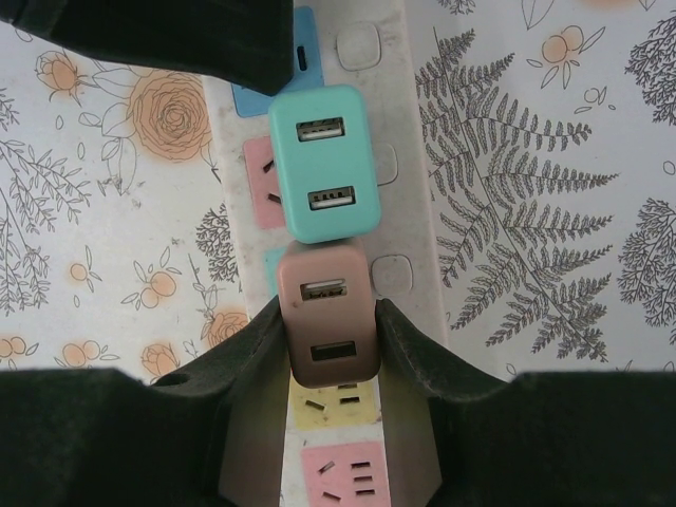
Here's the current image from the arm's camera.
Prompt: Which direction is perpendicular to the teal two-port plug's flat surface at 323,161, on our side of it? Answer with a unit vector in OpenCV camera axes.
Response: [0.04, 0.13, -0.99]

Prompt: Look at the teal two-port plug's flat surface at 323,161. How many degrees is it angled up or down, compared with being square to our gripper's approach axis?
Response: up by 42 degrees

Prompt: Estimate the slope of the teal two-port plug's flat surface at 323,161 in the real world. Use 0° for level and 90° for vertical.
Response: 6 degrees

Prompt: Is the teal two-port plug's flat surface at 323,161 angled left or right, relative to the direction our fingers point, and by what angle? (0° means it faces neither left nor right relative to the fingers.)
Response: right by 4 degrees

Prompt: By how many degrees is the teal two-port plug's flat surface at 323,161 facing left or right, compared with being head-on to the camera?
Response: 0 degrees

